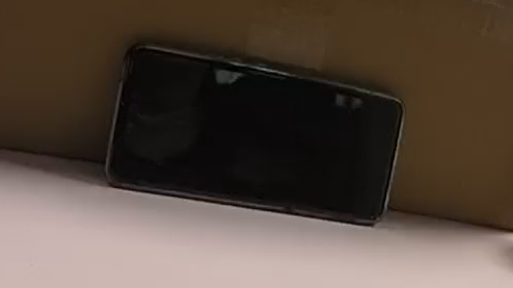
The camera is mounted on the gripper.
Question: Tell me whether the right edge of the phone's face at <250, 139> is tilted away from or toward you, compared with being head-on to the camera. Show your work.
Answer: Normal (right, down, forward): (0.27, 0.07, -0.96)
Result: away

